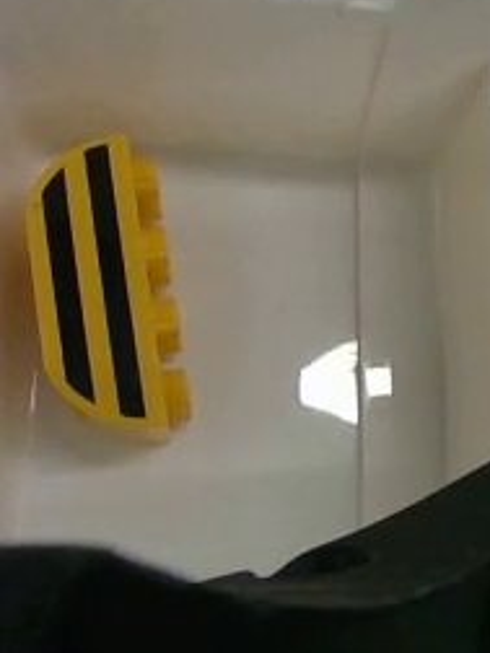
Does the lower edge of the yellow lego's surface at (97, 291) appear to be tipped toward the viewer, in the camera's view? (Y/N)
Y

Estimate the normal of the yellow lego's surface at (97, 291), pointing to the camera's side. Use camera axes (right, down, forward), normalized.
x=0.01, y=-0.19, z=-0.98

